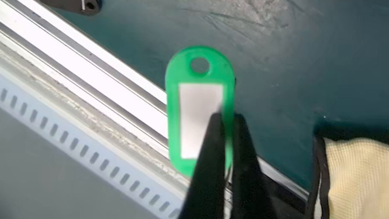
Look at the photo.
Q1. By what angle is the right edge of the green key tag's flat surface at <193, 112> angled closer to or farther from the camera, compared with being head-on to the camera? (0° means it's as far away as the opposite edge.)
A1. closer by 7°

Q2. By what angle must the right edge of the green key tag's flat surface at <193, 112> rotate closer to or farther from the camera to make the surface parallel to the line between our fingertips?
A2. turn it farther from the camera by 2°

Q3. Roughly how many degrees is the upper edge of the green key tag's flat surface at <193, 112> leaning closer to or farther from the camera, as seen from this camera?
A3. closer by 34°

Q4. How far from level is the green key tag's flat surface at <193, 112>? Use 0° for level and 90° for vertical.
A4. 14°

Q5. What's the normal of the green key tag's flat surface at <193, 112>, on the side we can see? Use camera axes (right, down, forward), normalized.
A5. (-0.10, 0.55, -0.83)

